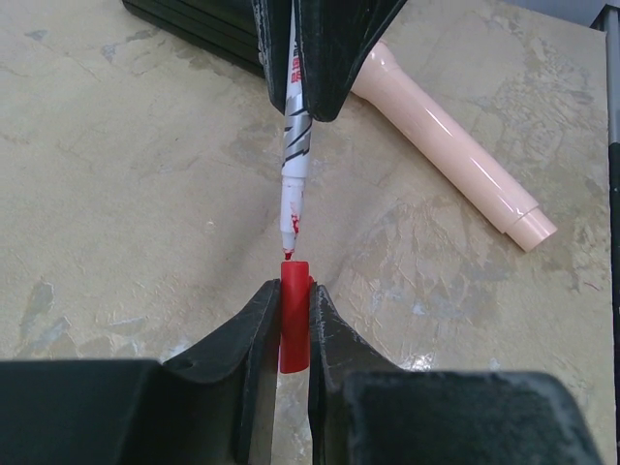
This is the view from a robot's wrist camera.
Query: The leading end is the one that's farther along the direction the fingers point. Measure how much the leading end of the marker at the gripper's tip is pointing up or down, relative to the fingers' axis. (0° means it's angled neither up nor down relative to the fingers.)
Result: Up by 58°
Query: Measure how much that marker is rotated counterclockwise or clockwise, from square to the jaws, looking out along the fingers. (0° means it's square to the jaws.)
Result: Clockwise by 2°
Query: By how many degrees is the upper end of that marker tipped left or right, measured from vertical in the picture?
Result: Right by 1°
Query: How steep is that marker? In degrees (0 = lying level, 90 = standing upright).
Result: 48°
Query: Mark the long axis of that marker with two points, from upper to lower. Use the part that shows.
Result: (x=297, y=9) and (x=291, y=260)
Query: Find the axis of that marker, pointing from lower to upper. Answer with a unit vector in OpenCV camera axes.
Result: (0.03, -0.96, -0.27)
